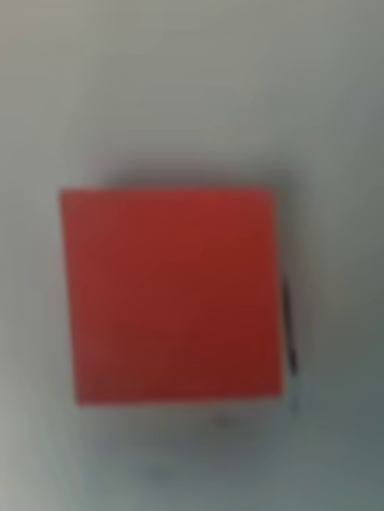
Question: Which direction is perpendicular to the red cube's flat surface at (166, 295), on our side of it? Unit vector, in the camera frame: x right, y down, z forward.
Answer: x=0.05, y=-0.05, z=-1.00

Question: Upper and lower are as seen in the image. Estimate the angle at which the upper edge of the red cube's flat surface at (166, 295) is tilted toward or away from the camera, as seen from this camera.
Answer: 1° away from the camera

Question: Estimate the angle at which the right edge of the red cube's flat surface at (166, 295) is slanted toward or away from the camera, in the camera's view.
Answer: 1° away from the camera

